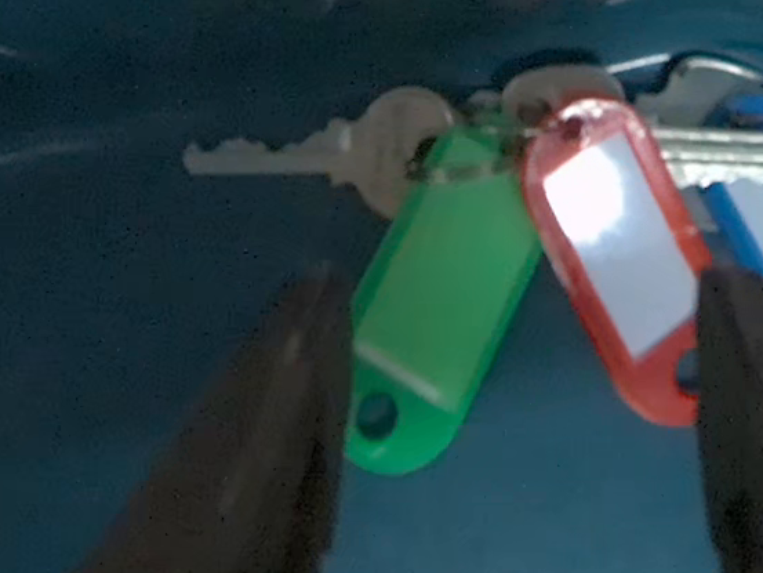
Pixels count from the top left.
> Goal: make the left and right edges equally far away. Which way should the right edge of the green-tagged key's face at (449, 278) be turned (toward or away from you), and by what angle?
turn it 5 degrees toward me
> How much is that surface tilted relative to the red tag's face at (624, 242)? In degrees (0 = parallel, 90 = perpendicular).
6 degrees
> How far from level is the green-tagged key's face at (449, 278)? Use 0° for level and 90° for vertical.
0 degrees
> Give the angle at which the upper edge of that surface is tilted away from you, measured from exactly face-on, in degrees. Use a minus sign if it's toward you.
-5
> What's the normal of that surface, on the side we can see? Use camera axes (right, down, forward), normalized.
(0.03, 0.09, -1.00)
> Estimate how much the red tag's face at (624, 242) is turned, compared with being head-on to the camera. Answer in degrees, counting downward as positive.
9
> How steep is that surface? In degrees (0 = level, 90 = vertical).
6 degrees
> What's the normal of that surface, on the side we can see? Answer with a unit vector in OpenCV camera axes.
(0.01, 0.19, -0.98)
